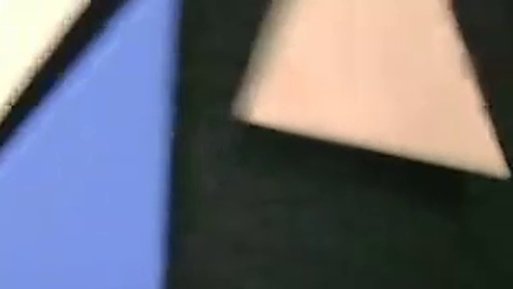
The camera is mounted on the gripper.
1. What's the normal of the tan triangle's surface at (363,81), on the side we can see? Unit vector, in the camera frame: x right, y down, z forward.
x=0.33, y=0.09, z=-0.94
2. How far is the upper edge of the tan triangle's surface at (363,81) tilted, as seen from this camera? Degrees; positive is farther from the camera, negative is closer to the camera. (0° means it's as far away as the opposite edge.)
-2
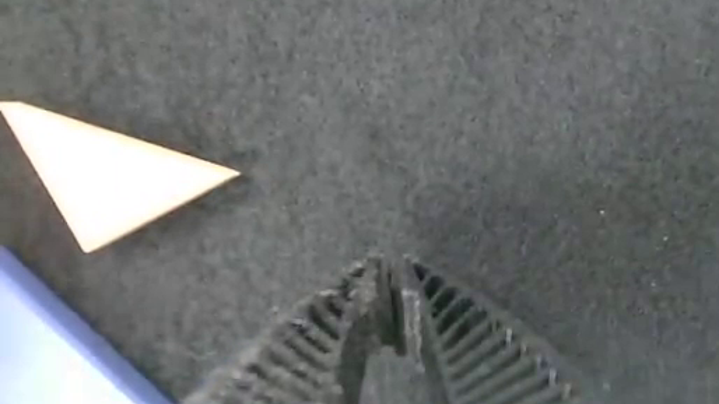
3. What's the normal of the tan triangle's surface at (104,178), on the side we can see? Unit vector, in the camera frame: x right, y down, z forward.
x=-0.11, y=0.07, z=-0.99
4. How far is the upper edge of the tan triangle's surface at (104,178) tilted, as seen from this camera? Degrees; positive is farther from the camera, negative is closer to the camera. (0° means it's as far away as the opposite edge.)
-2
